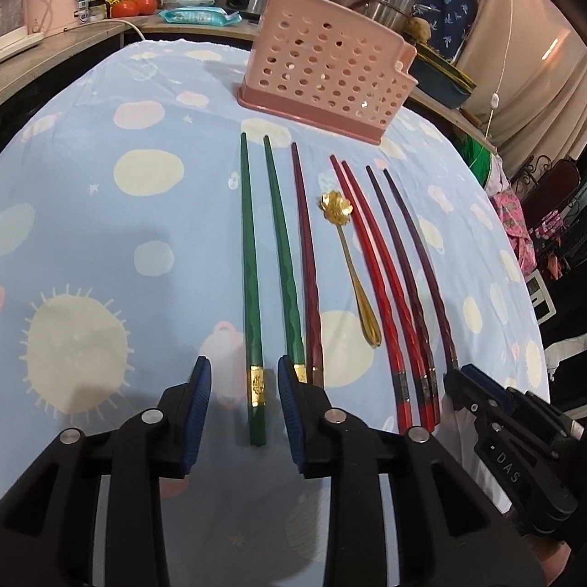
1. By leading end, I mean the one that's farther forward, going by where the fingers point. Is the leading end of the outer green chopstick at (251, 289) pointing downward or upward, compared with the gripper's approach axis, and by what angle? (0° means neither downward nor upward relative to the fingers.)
48° up
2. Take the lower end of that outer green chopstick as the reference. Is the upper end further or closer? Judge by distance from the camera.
further
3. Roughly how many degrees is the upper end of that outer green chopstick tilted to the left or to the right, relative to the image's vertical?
3° left
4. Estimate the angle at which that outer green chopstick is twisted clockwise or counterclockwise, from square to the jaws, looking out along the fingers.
2° CCW
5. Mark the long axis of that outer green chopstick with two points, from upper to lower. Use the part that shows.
(242, 132) and (258, 446)
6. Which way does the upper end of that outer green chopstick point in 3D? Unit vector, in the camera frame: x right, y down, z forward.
[-0.11, -0.90, 0.42]
